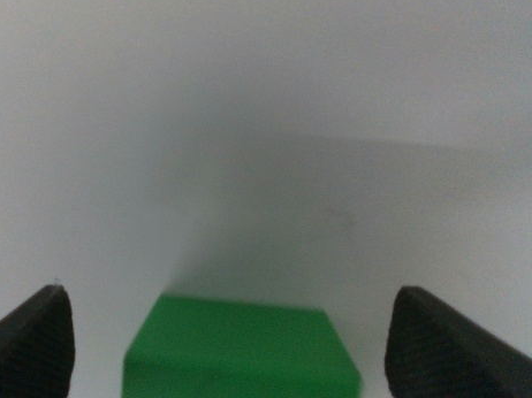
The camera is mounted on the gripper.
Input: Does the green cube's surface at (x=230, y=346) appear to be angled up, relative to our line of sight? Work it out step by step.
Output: Normal (right, down, forward): [0.13, -0.96, -0.23]
Result: Yes.
